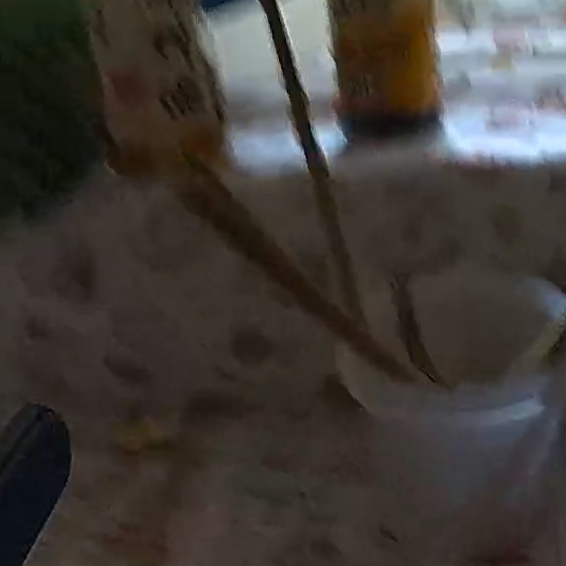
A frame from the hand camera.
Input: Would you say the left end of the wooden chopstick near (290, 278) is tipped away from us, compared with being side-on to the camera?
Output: no
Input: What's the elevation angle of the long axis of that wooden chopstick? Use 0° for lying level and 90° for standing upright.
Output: 52 deg
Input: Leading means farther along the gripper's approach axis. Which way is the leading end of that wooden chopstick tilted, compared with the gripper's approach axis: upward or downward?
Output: down
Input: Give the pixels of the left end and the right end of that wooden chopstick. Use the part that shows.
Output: (172, 171) and (410, 384)
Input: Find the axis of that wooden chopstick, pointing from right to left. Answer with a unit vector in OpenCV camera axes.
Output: [-0.53, -0.47, -0.71]
